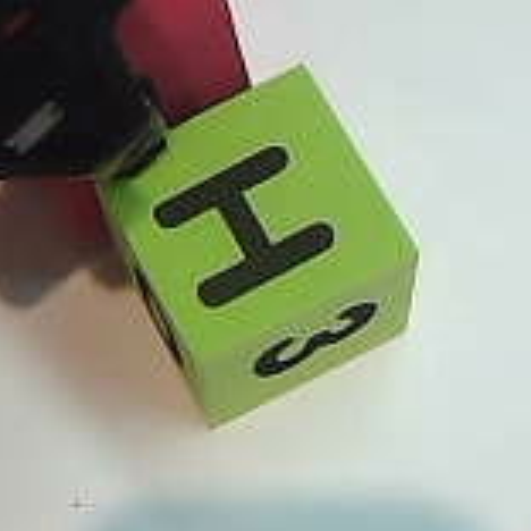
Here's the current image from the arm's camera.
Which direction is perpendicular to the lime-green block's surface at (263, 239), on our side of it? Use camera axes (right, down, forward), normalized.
x=-0.04, y=-0.35, z=-0.94
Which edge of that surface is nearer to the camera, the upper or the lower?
the lower edge
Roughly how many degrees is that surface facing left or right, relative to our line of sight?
3 degrees left
